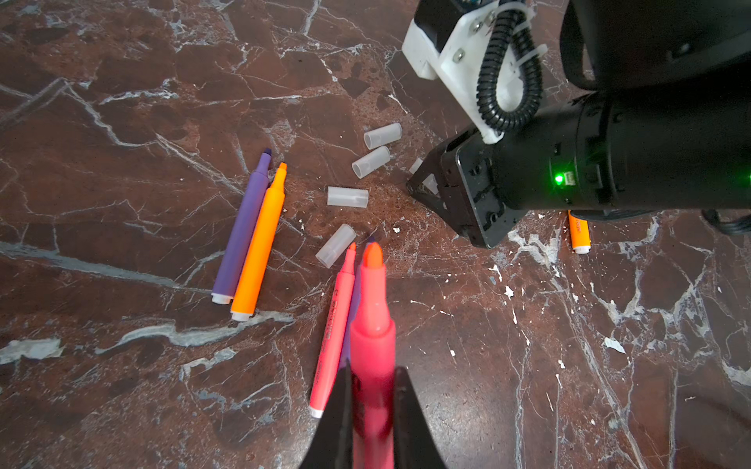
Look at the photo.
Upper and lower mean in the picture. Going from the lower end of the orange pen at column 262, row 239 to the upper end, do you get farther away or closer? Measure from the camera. Farther away
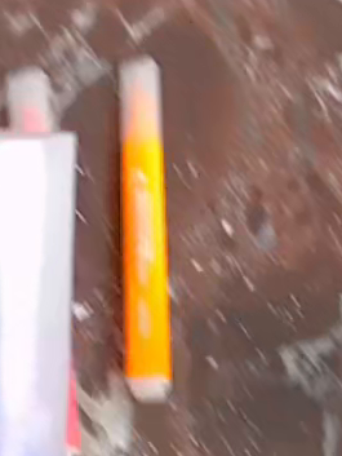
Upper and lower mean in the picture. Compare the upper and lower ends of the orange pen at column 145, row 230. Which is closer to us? The lower end
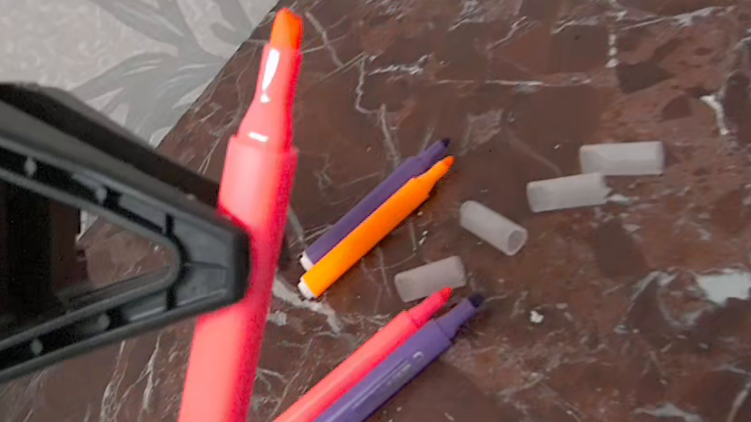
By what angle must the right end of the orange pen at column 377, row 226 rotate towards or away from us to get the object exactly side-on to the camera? 0°
